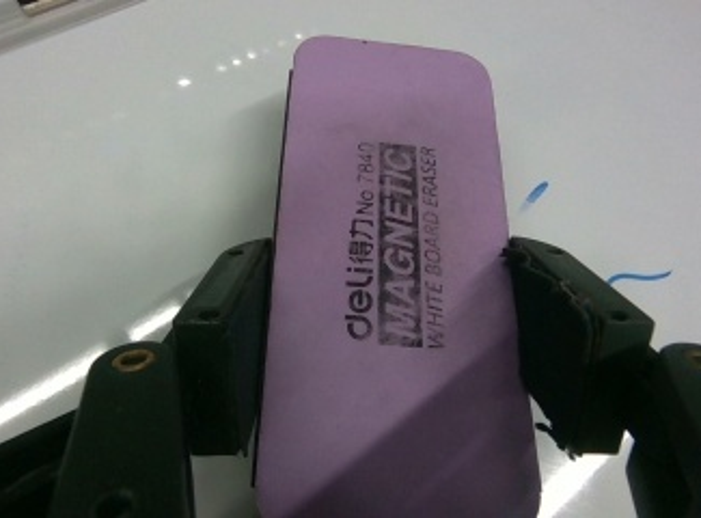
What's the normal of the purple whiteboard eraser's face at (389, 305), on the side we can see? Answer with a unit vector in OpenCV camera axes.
[0.12, -0.38, -0.92]
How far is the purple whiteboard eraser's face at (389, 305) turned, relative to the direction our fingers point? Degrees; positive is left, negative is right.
-8
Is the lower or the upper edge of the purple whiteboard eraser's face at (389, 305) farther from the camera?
upper
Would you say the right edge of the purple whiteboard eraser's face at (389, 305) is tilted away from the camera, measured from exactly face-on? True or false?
true
